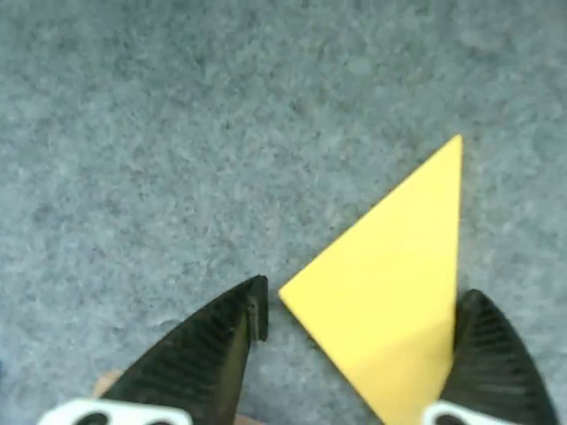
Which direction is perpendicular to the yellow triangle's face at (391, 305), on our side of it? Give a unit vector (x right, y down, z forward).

(-0.17, -0.09, -0.98)

